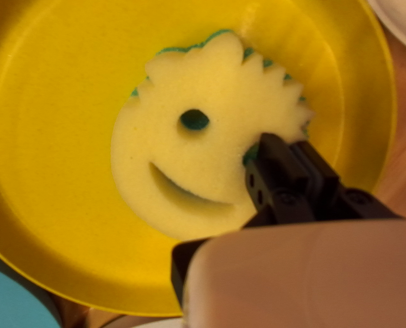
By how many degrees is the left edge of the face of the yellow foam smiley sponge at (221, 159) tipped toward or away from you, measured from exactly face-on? toward by 6 deg
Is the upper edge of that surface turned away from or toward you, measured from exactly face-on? toward
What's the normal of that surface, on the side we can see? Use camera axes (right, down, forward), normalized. [0.05, 0.35, -0.94]
